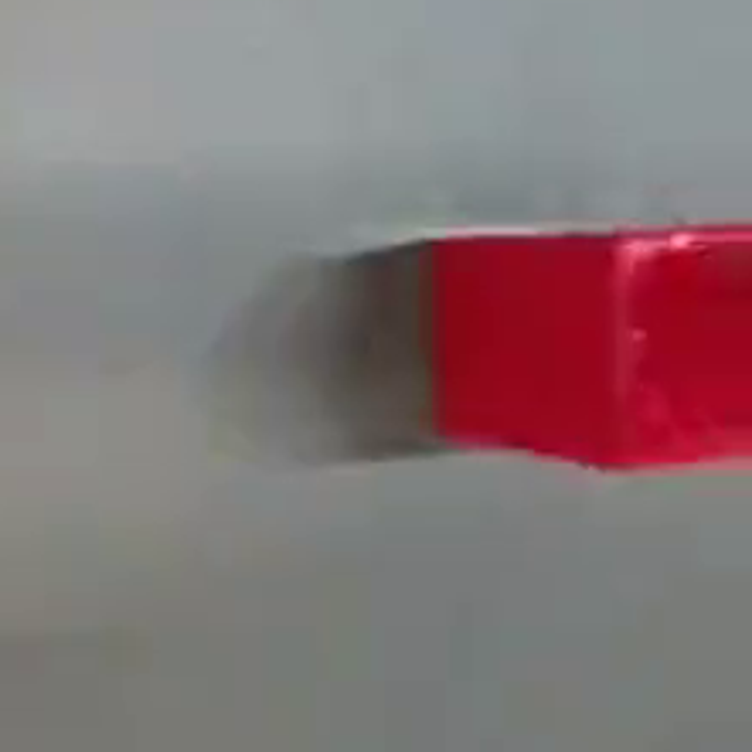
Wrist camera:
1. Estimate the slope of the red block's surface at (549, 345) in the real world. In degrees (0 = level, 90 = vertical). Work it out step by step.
Normal (right, down, forward): (-0.87, 0.06, -0.48)
Up: (0.53, 0.09, -0.84)
Result: 87 degrees
